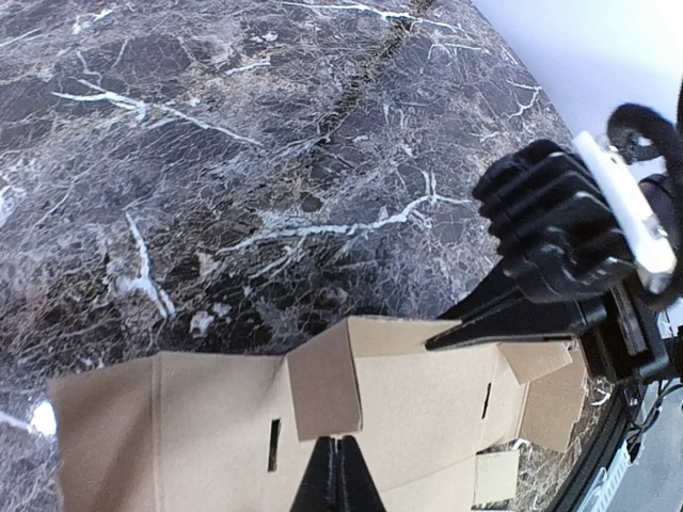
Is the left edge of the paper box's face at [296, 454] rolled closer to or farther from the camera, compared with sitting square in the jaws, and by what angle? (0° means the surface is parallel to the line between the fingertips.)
33 degrees closer
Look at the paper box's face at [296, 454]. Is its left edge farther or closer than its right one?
closer
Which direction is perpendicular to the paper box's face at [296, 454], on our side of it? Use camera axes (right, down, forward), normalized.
(0.55, -0.05, -0.84)
